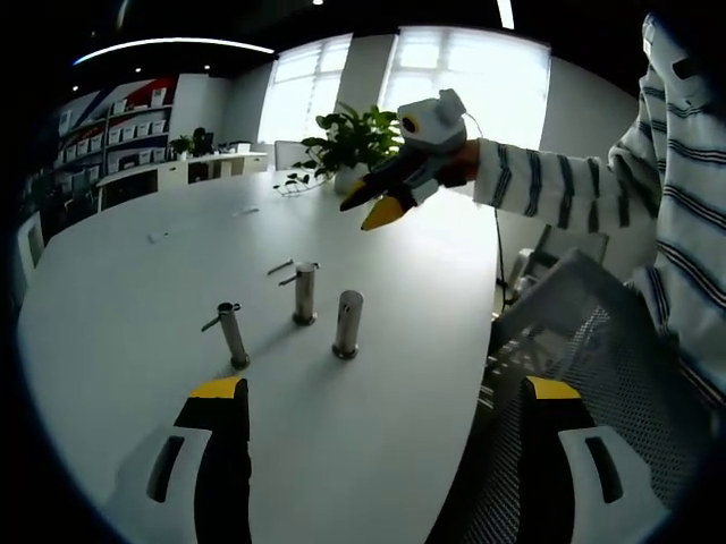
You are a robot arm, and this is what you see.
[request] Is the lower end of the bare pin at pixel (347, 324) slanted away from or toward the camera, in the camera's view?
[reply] Away
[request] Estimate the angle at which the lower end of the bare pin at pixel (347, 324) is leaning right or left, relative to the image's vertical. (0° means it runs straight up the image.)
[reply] Left by 8°
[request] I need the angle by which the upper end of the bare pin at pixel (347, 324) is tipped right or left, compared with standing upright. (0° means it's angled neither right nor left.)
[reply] Left by 1°
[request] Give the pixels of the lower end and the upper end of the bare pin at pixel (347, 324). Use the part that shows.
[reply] (343, 358) and (352, 290)
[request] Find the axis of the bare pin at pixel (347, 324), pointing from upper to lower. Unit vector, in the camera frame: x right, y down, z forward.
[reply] x=-0.14, y=0.87, z=0.48
